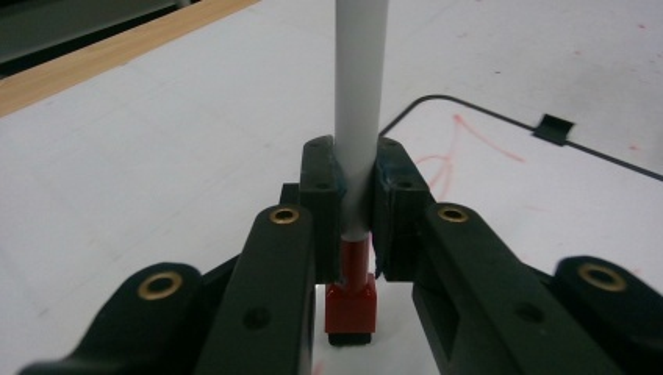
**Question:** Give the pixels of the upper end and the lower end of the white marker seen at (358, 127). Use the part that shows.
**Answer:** (360, 0) and (356, 241)

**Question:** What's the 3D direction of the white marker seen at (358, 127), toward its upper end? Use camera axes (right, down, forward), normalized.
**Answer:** (-0.02, -0.88, -0.48)

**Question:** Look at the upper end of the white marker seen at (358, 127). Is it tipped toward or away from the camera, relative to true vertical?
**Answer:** Away from the camera

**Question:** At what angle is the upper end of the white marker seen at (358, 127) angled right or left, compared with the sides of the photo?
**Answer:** Right by 1 degree

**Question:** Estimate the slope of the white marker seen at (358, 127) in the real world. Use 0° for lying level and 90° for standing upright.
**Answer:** 70 degrees

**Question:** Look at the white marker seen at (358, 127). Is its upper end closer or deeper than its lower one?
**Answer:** Closer

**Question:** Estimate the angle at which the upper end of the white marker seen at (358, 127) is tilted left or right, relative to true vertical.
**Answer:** Left by 1 degree

